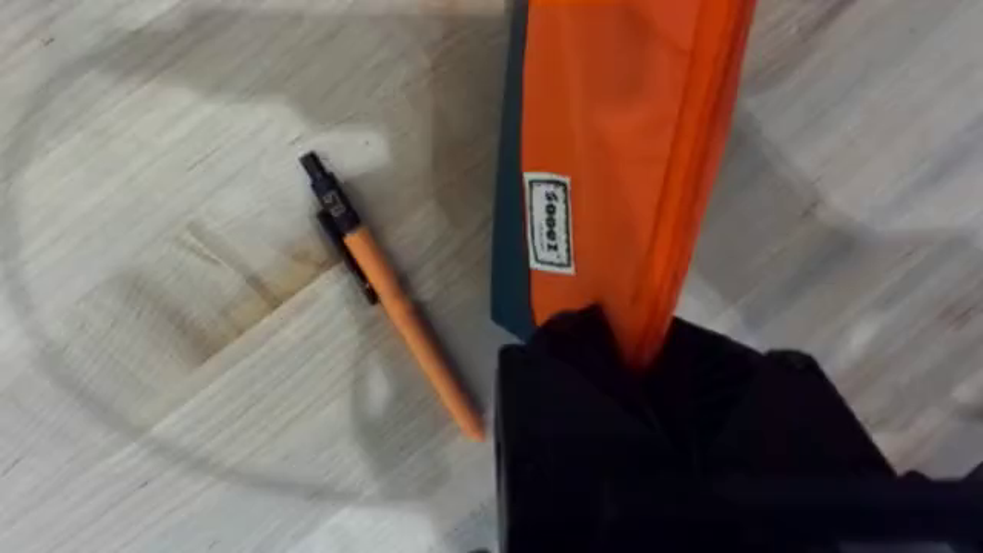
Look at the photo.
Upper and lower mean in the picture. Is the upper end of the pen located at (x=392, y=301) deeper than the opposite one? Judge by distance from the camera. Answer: No
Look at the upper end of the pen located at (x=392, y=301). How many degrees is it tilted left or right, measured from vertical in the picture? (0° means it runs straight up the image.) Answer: Left by 32°
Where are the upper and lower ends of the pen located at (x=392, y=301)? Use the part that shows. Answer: (x=301, y=156) and (x=480, y=440)
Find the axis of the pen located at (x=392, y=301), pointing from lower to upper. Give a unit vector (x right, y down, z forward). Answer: (-0.45, -0.83, -0.34)
